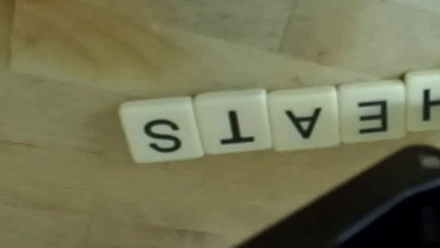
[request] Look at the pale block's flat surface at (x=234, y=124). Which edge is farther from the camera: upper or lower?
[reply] Lower
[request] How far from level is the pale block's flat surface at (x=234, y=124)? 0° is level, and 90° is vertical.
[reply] 4 degrees
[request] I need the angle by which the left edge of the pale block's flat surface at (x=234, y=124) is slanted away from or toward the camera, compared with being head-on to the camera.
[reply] 3 degrees away
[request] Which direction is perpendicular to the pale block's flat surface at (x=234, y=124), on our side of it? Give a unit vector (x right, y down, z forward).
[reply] x=-0.07, y=0.58, z=-0.81
